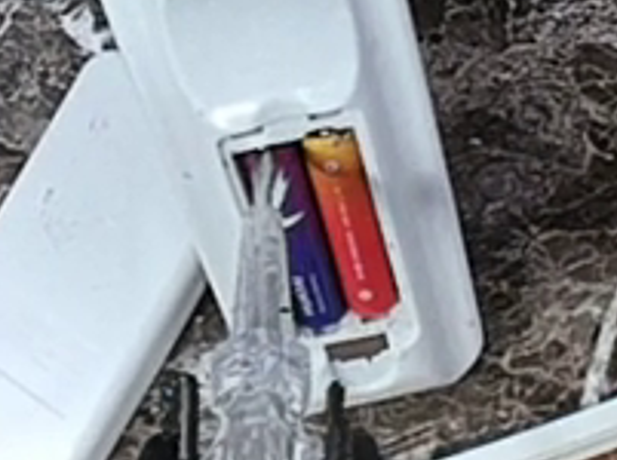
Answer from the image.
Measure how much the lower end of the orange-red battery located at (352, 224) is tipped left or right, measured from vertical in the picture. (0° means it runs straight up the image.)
16 degrees right
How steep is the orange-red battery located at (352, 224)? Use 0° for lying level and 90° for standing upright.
51 degrees
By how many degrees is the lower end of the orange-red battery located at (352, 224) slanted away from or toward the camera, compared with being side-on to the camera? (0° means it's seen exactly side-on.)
37 degrees away
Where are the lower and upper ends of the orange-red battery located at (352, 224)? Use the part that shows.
(378, 318) and (326, 130)
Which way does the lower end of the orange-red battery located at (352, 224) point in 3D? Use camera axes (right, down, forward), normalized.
x=0.24, y=0.77, z=0.59
